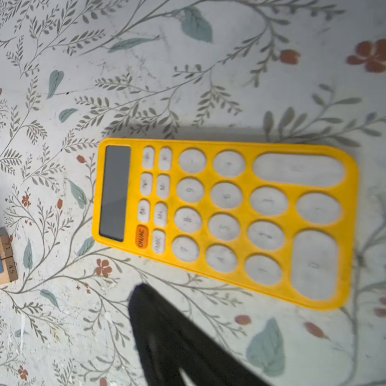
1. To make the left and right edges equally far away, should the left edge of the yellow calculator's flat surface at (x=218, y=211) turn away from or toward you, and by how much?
turn it toward me by 3 degrees
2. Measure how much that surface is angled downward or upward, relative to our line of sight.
downward by 6 degrees
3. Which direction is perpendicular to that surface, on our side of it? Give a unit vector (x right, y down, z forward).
(-0.11, 0.06, -0.99)
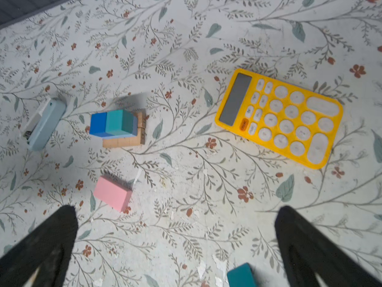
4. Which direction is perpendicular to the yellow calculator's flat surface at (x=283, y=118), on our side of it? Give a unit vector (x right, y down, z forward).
(-0.24, -0.11, -0.96)
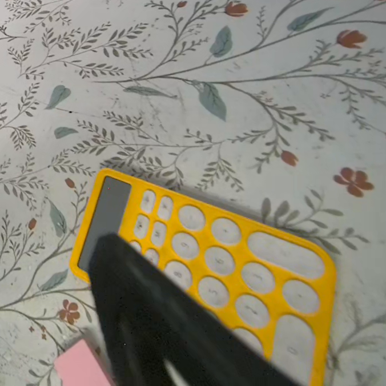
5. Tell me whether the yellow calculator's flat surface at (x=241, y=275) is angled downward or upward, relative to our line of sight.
upward
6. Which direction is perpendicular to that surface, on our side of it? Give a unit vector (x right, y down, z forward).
(-0.03, -0.29, -0.96)
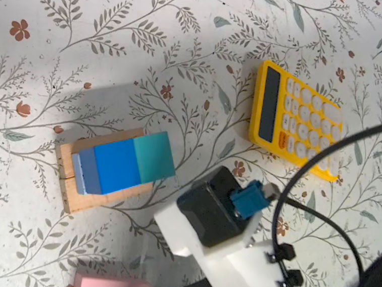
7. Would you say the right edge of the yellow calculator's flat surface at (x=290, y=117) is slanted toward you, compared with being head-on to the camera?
no
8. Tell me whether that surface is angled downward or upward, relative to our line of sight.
upward
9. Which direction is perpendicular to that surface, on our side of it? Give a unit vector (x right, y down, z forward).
(0.65, -0.09, -0.76)
